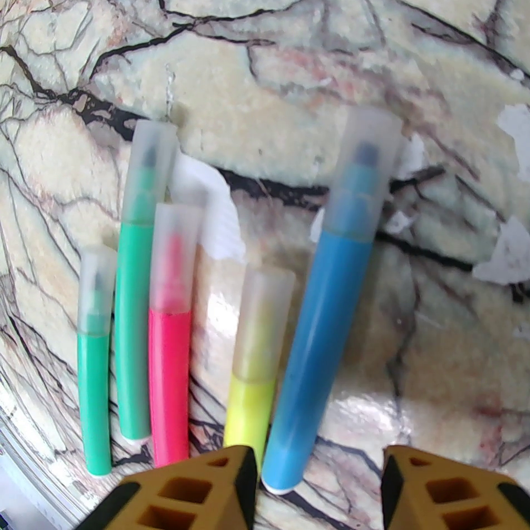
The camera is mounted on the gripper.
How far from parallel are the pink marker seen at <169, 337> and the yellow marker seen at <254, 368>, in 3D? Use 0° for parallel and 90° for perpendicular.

4°

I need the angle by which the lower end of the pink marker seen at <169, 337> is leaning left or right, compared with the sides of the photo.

1° left

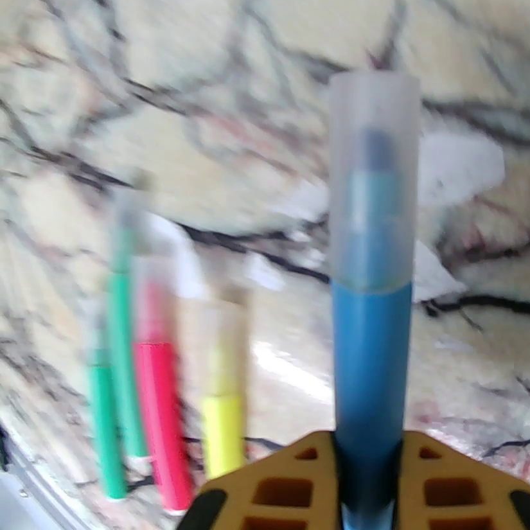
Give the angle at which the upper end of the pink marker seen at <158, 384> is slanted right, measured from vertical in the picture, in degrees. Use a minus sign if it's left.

-5

